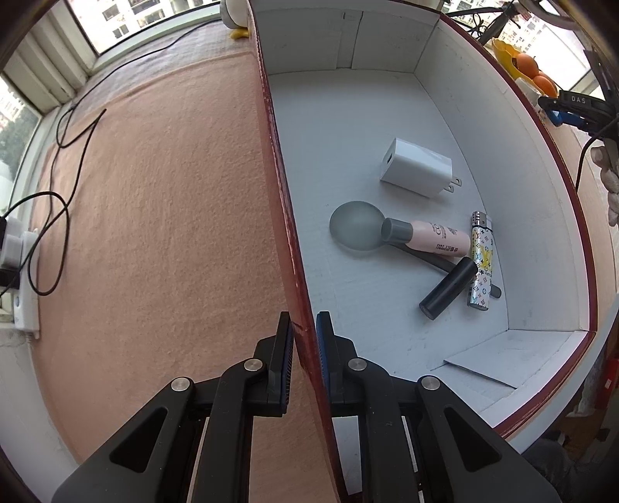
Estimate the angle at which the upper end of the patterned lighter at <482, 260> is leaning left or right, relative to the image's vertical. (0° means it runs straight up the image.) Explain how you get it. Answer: Ends: upper <480, 211>; lower <479, 310>
Result: 1 degree right
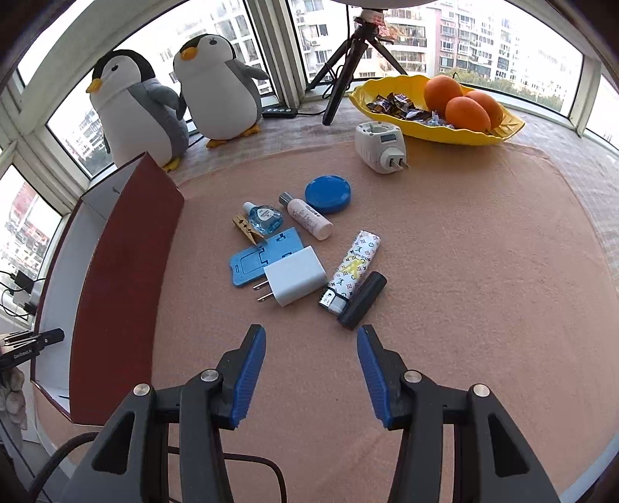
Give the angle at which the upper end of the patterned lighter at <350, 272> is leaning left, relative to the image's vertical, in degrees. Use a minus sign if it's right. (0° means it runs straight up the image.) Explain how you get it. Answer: Ends: upper <371, 232>; lower <328, 311>
Result: -28
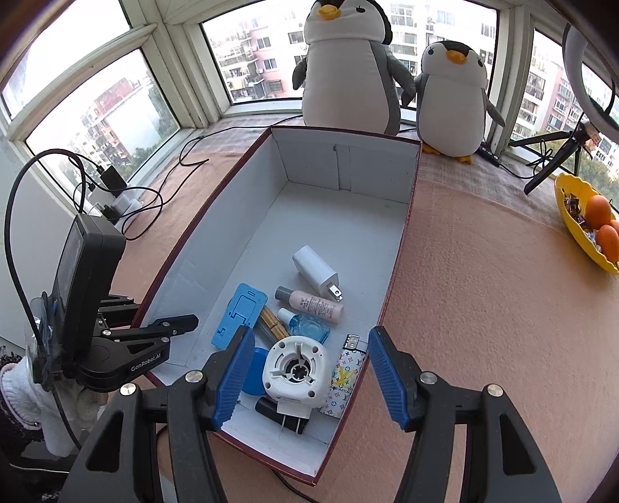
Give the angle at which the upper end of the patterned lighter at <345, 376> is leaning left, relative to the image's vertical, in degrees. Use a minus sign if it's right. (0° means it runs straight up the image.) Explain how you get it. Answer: Ends: upper <359, 336>; lower <329, 415>
Result: -21
